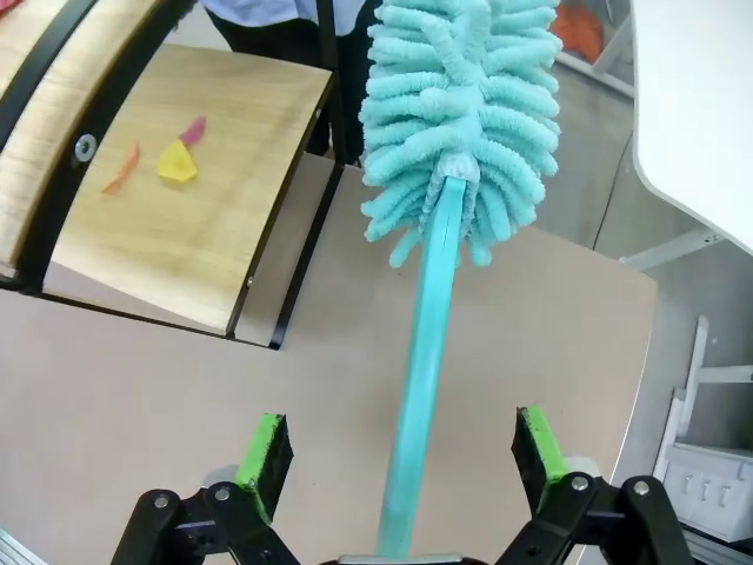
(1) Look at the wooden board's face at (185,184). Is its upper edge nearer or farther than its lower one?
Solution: Farther
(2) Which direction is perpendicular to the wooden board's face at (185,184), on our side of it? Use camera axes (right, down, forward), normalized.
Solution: (0.03, -0.19, -0.98)
